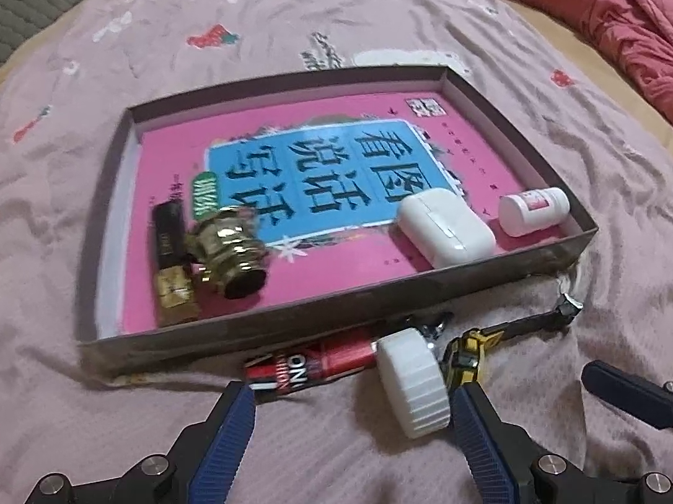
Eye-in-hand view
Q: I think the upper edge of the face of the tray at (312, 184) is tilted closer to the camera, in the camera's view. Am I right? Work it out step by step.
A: Normal (right, down, forward): x=0.03, y=-0.62, z=-0.78
Result: No.
